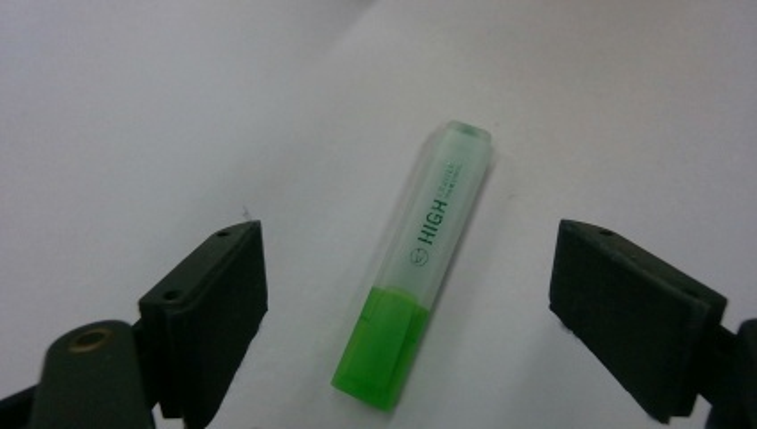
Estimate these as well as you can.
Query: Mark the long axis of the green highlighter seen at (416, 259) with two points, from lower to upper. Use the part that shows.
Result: (361, 400) and (469, 125)
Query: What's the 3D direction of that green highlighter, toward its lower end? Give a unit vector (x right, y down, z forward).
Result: [-0.38, 0.88, -0.27]
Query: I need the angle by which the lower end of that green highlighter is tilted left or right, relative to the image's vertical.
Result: 21 degrees left
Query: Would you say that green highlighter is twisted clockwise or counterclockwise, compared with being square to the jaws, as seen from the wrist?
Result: Clockwise
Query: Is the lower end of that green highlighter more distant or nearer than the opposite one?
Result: Nearer
